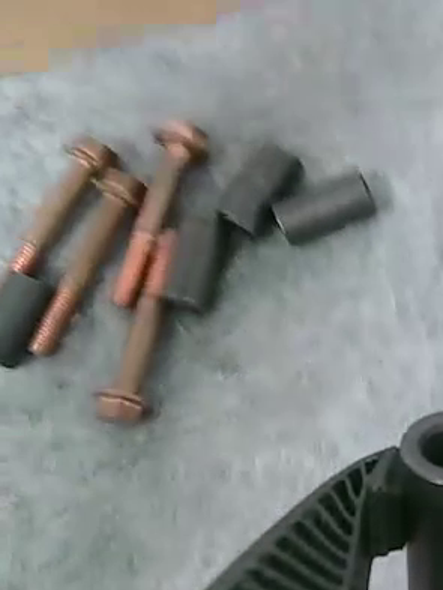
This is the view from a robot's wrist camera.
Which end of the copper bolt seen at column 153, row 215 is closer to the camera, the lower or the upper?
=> lower
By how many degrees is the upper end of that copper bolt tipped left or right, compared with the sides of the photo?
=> 20° right
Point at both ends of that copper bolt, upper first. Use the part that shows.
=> column 187, row 123 and column 119, row 306
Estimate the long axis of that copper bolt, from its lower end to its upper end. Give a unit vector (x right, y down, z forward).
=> (0.32, -0.94, 0.12)
